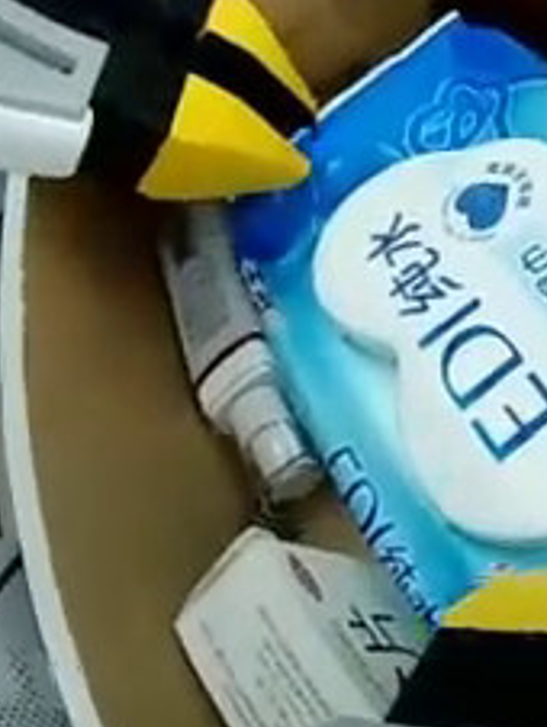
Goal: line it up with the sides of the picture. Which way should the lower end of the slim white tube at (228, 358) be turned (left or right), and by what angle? Turn it 21° left
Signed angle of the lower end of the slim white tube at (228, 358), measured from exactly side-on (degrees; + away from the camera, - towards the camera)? -40
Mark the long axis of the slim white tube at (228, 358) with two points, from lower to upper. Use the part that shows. (292, 500) and (179, 209)
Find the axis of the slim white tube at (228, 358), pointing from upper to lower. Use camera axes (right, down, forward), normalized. [0.35, 0.73, -0.58]
